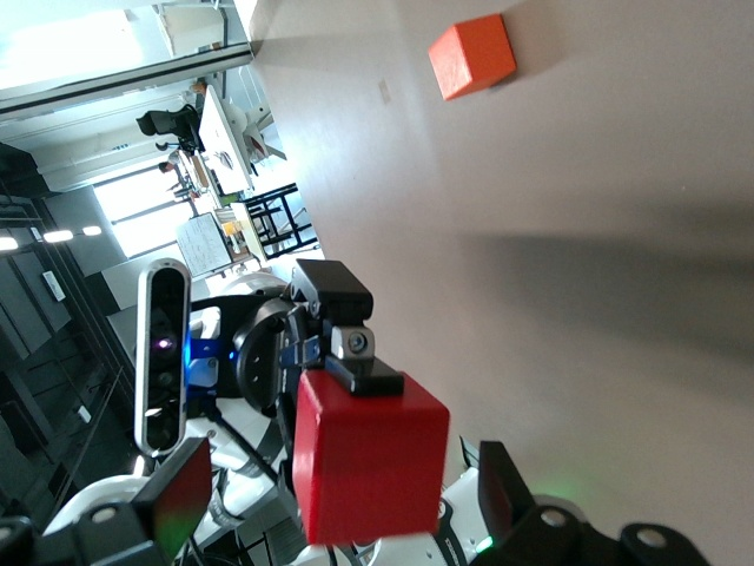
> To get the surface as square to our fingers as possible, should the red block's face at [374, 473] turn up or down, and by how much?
Turn it up by 1°
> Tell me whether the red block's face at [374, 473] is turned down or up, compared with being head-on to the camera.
Down
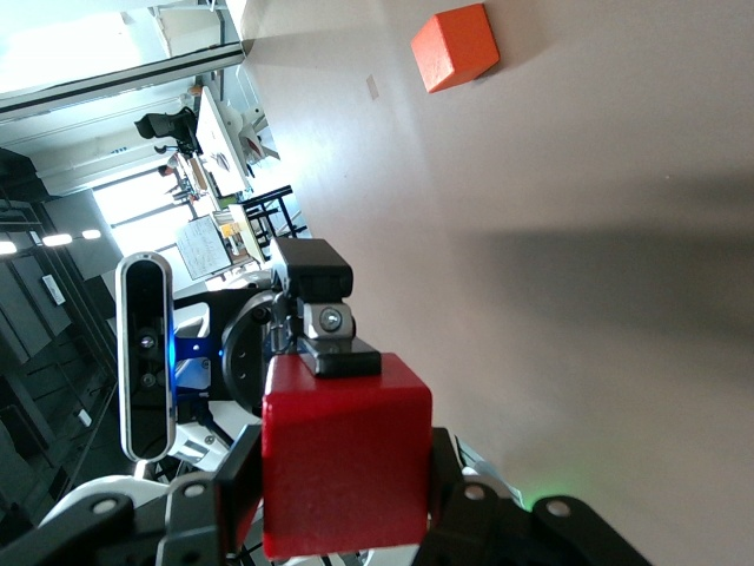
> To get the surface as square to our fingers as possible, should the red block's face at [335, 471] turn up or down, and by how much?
Turn it up by 1°
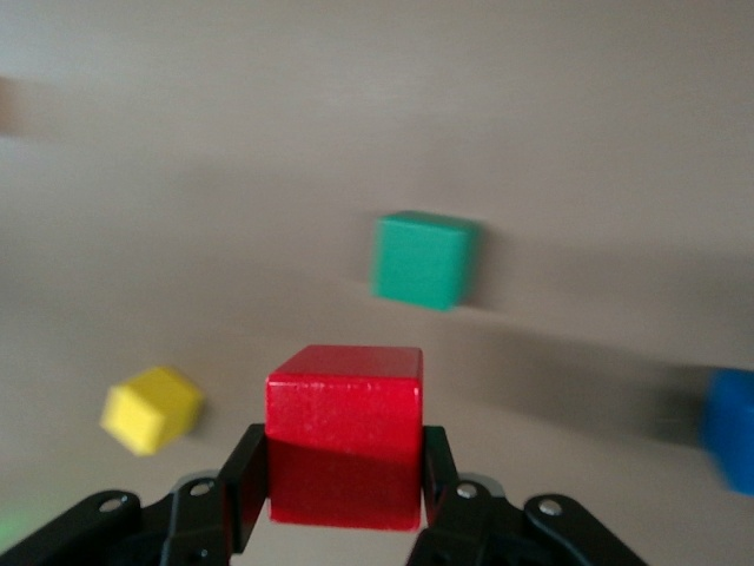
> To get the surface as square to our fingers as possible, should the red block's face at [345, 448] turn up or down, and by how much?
Turn it down by 2°
